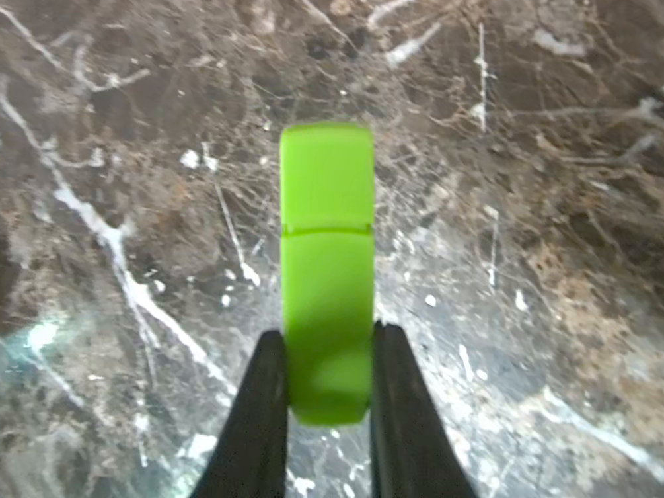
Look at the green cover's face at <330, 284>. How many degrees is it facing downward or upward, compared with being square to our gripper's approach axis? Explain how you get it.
Normal (right, down, forward): x=0.01, y=0.40, z=-0.92
Fingers: x=0.01, y=-0.69, z=0.72
Result: 21 deg upward
